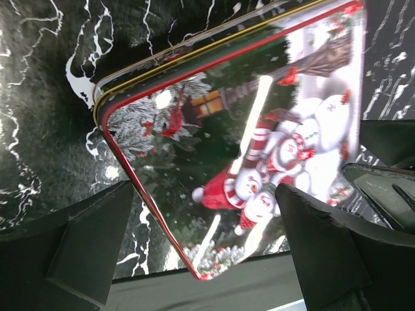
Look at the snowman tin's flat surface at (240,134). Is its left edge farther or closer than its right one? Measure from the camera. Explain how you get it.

Normal (right, down, forward): (0.41, 0.44, -0.80)
Result: closer

